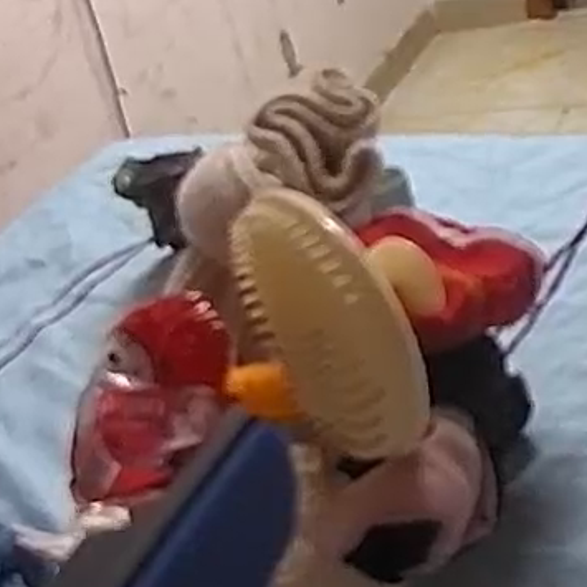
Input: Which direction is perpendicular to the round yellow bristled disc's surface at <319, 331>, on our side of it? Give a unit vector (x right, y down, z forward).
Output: x=-0.83, y=0.39, z=-0.40
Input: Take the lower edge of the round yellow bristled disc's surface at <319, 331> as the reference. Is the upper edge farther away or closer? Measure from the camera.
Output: closer
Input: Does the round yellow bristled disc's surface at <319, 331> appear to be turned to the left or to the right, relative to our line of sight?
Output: left
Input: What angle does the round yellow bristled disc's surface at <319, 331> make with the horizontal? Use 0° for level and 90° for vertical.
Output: 82 degrees
